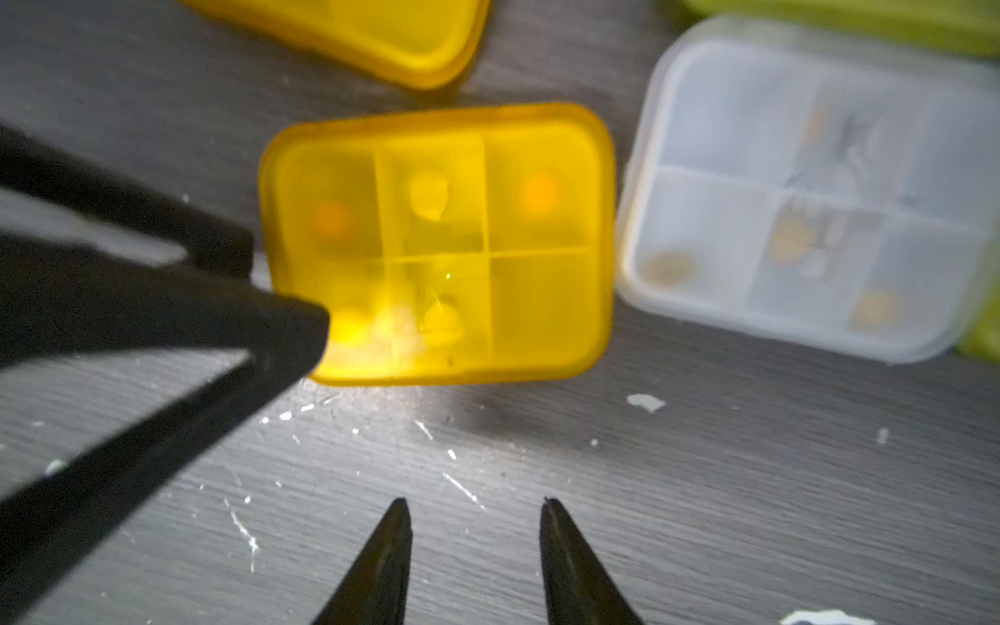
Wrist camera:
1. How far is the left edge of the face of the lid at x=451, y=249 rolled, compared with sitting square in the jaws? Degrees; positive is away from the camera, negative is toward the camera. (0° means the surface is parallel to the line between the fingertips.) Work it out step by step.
Normal (right, down, forward): (-0.01, 0.18, -0.98)
Line between the fingertips: (1.00, 0.01, 0.03)
Result: 2
